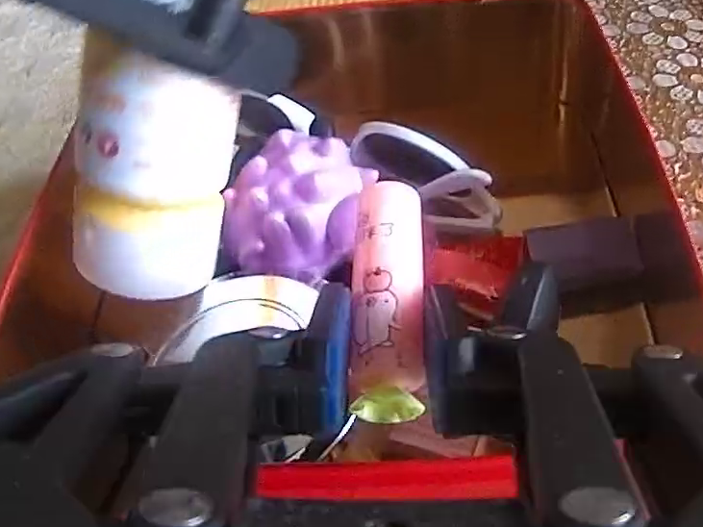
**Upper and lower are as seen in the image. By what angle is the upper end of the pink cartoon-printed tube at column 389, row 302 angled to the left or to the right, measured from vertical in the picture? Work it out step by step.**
Ends: upper column 392, row 181; lower column 385, row 423
Result: Right by 2 deg.

